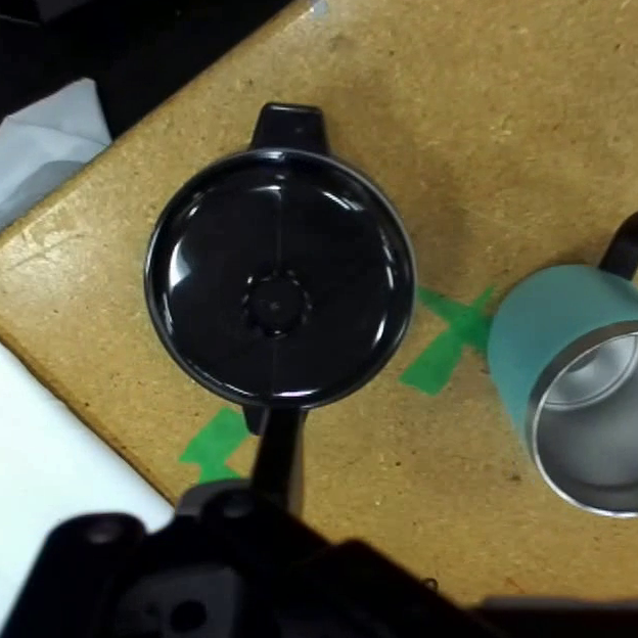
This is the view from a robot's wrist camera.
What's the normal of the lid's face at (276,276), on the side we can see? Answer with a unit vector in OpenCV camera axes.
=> x=0.00, y=0.29, z=-0.96
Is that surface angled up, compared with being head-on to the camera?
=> No
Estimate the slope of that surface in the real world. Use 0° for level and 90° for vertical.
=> 4 degrees
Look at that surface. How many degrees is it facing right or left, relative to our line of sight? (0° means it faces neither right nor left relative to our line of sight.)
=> Left by 3 degrees
